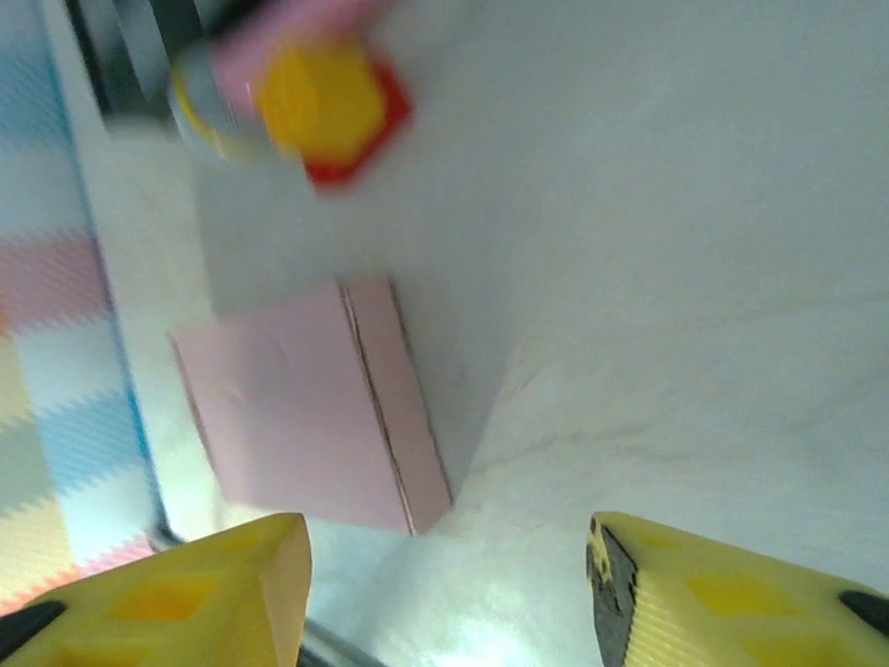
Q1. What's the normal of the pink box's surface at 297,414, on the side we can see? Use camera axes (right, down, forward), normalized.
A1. (-0.63, 0.20, -0.75)

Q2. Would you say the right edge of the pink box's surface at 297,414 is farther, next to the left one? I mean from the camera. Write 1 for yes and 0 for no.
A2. 0

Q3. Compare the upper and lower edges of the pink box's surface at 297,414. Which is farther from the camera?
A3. Lower

